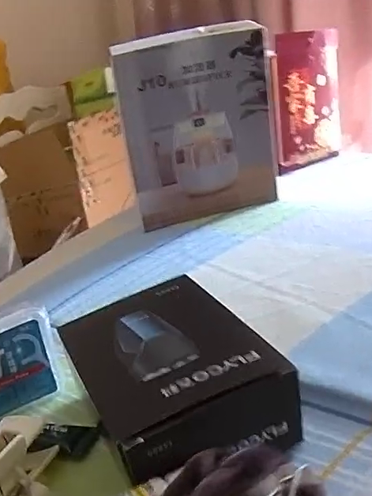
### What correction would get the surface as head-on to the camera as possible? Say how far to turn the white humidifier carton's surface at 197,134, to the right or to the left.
Turn it to the left by 8 deg

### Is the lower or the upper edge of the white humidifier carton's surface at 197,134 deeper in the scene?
The lower edge

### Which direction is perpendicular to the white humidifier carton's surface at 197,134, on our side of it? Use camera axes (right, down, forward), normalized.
x=0.14, y=0.32, z=-0.94

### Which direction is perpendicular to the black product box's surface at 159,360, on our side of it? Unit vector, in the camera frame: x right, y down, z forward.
x=-0.21, y=-0.92, z=-0.34

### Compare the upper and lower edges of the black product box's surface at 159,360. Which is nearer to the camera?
The lower edge

